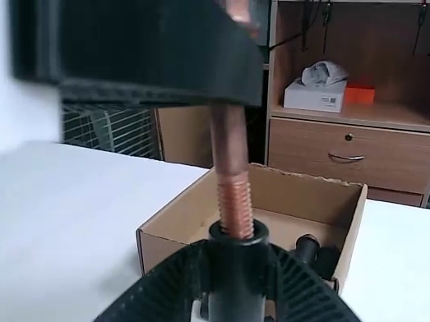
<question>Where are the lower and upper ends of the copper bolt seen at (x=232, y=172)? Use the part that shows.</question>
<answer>(x=238, y=239) and (x=225, y=103)</answer>
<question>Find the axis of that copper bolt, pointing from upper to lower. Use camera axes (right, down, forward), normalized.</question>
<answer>x=0.11, y=0.98, z=0.16</answer>
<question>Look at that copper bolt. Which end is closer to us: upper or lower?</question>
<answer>The upper end.</answer>
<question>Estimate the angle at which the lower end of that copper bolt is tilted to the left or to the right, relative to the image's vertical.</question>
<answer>To the right by 6°.</answer>
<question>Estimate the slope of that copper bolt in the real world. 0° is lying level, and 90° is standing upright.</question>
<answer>76°.</answer>
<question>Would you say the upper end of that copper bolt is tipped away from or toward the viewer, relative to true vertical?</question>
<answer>Away from the viewer.</answer>
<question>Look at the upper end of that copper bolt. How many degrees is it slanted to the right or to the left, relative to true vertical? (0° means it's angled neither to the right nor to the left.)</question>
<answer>To the left by 7°.</answer>
